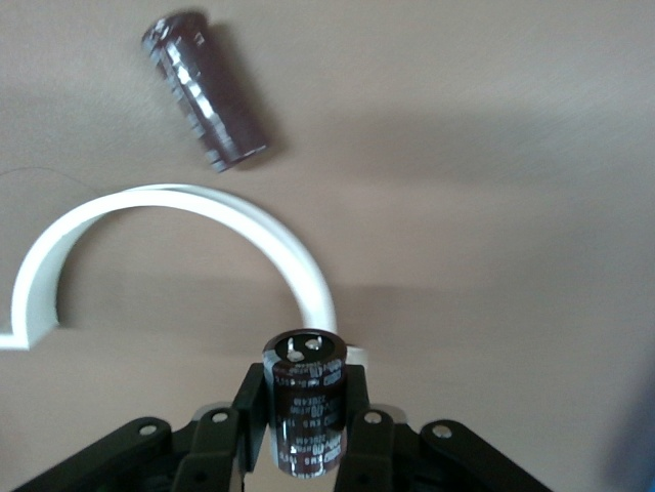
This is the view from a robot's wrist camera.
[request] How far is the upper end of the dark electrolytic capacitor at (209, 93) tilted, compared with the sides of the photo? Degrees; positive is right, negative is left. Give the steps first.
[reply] Ends: upper (167, 16); lower (244, 159)
Result: -28
